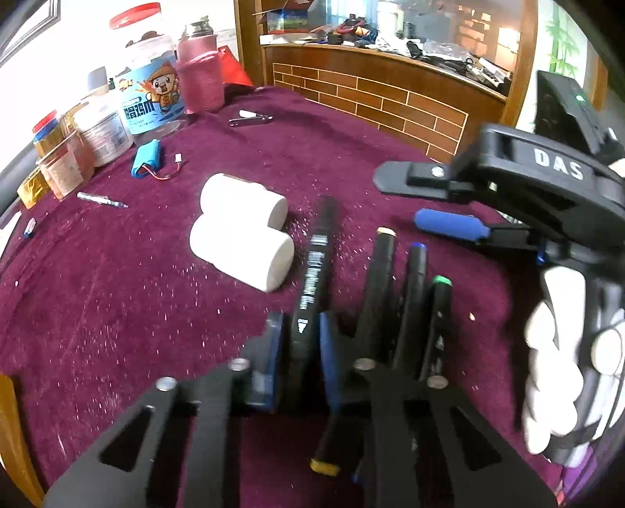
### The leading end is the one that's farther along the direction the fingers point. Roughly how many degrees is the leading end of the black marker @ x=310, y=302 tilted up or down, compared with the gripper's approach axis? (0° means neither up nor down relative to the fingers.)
41 deg up.

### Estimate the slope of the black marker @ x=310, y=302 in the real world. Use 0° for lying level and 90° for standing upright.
2 deg.

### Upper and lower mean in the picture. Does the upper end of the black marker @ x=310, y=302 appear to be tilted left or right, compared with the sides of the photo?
Right.

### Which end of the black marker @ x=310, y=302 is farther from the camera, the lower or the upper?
The upper end.

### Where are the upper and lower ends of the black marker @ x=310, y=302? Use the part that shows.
x=328, y=196 and x=290, y=407

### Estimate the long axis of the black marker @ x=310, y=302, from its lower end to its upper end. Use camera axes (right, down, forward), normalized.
(0.15, -0.81, 0.57)

